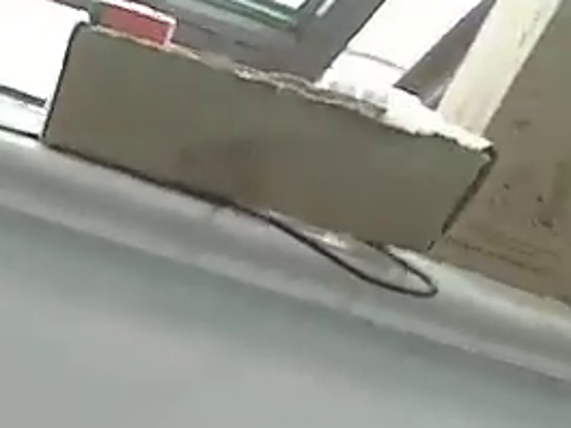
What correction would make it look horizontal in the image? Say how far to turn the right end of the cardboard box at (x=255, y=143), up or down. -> Turn it up by 16 degrees
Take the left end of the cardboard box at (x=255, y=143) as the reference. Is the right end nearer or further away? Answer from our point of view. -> Further away
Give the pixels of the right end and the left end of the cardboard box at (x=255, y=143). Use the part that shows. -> (x=469, y=204) and (x=57, y=86)
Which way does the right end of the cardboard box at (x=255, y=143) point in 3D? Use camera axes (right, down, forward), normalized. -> [0.90, 0.30, 0.33]
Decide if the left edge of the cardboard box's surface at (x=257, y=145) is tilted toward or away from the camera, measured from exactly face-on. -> Toward
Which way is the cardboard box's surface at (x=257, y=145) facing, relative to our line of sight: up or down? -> Down
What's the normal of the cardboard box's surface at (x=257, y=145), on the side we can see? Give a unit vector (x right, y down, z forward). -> [0.23, 0.31, -0.92]
